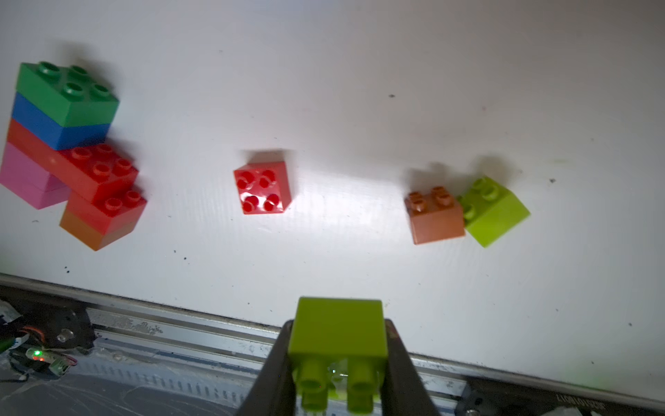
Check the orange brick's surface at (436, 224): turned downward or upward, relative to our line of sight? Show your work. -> Normal (right, down, forward): (-0.10, 0.33, -0.94)
Result: Down
